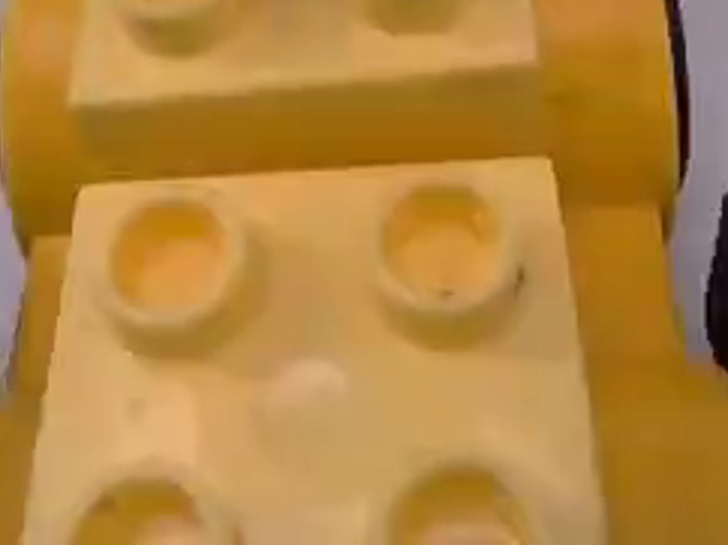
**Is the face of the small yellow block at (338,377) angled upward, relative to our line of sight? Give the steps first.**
Normal (right, down, forward): [-0.06, -0.42, -0.91]
Result: yes

